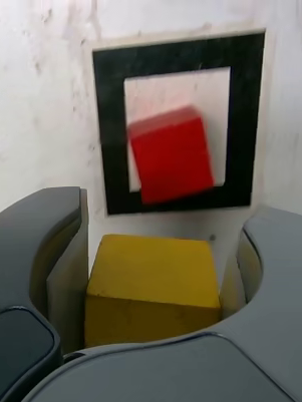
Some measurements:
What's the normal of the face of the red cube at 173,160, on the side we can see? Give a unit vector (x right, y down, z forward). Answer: (0.09, 0.36, -0.93)
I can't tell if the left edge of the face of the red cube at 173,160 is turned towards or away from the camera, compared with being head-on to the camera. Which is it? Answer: towards the camera
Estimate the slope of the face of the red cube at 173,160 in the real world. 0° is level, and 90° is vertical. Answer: 2°
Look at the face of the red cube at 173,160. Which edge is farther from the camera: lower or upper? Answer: the lower edge
